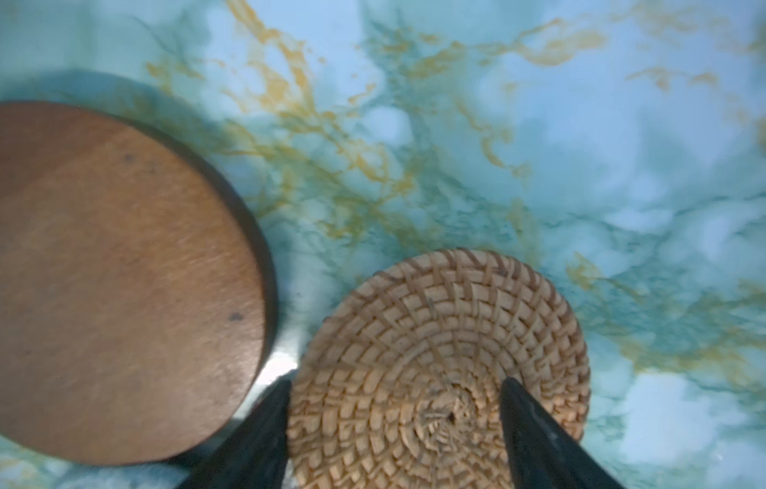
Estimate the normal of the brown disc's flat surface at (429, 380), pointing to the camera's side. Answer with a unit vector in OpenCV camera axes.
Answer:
(0.12, 0.16, -0.98)
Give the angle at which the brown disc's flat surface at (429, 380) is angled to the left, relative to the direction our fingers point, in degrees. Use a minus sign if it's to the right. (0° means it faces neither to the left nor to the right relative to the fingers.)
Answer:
-9
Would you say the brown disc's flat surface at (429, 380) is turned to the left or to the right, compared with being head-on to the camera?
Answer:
to the right
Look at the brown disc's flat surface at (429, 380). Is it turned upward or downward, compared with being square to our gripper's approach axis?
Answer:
upward
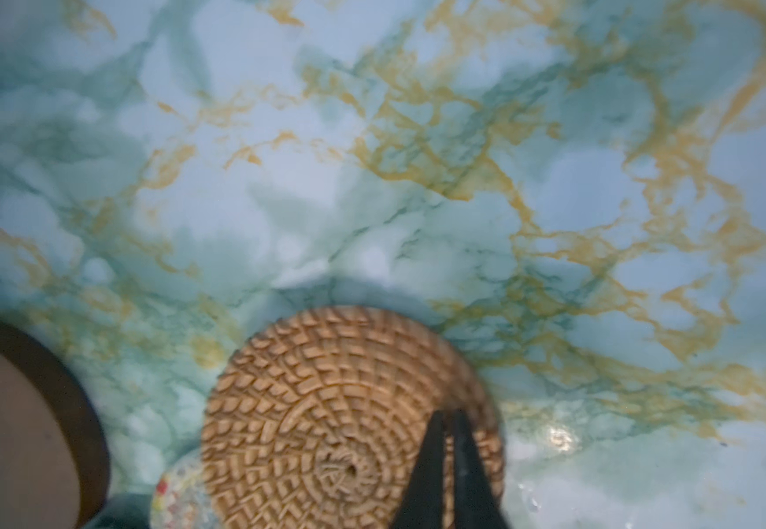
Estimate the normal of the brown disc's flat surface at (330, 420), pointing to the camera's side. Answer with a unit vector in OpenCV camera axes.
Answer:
(-0.26, 0.15, -0.95)
